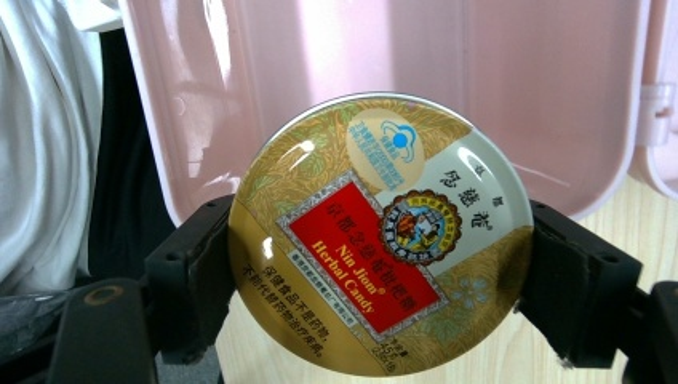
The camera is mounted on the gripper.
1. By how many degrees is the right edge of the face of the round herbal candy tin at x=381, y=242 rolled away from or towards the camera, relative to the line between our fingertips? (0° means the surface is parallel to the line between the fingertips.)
Towards by 2 deg.
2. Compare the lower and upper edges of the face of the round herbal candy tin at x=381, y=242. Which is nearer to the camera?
Upper.
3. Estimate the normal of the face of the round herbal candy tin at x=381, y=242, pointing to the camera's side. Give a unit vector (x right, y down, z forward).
[-0.04, 0.25, -0.97]
